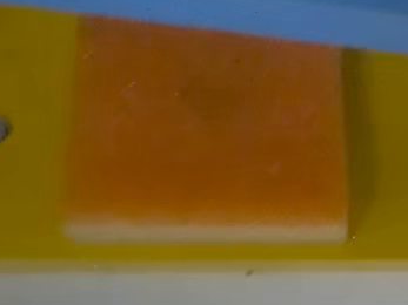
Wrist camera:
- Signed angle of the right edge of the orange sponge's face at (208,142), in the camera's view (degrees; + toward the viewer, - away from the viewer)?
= 5
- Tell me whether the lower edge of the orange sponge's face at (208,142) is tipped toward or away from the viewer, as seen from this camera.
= Toward the viewer
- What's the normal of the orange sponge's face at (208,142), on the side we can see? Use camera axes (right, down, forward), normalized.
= x=-0.08, y=-0.37, z=-0.93
